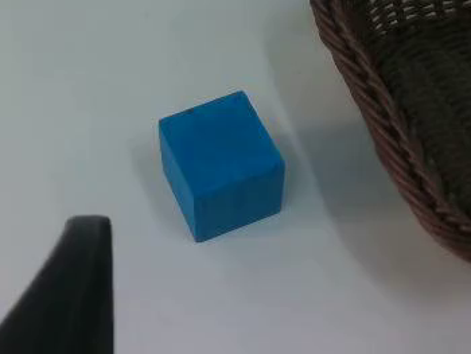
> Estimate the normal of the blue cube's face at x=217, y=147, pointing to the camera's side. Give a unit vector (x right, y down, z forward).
[0.02, -0.50, -0.87]
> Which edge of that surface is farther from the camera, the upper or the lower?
upper
